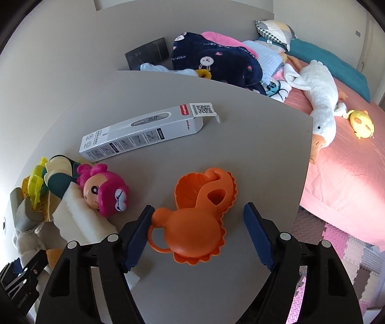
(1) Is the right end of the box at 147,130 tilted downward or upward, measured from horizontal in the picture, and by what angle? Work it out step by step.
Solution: Ends: right 217,112; left 80,155
Result: 17° up
